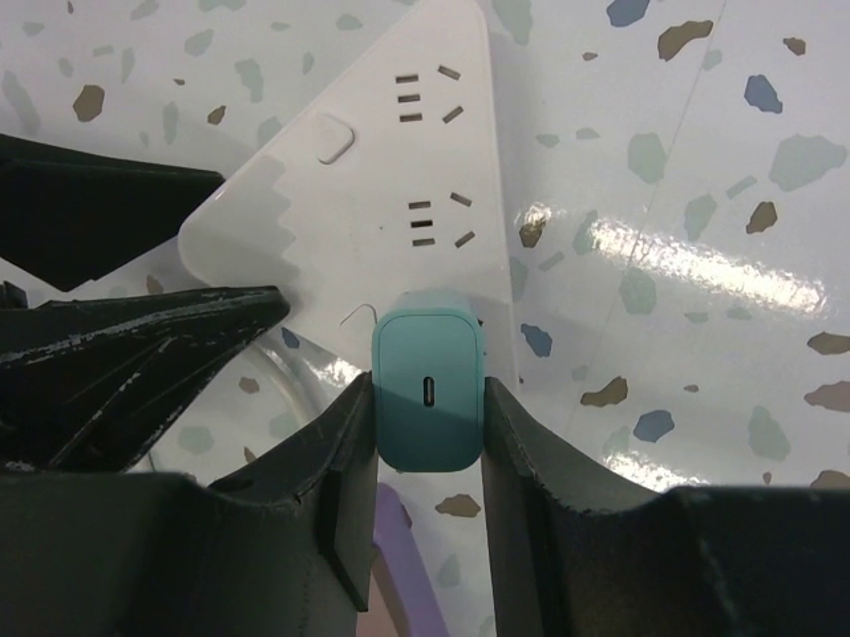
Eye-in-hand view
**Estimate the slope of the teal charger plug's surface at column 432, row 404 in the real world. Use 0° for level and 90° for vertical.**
12 degrees

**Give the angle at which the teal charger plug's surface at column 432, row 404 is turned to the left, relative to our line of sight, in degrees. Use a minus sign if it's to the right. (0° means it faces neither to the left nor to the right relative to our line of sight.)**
1

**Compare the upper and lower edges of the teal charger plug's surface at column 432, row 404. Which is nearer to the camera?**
the upper edge

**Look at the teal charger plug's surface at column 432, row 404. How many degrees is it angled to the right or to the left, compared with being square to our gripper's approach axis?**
0 degrees

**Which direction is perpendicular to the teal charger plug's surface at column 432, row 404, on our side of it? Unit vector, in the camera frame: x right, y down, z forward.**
[-0.03, 0.13, -0.99]

